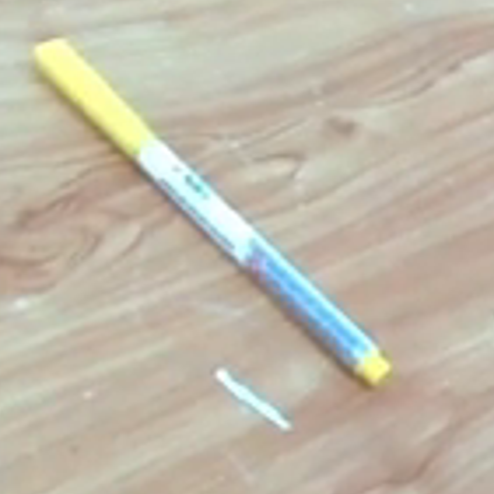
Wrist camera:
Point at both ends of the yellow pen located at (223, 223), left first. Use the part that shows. (37, 46) and (385, 378)
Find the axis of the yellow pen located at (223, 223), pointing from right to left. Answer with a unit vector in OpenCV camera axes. x=-0.69, y=-0.64, z=0.34
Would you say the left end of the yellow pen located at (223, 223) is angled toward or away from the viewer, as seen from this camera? Away from the viewer
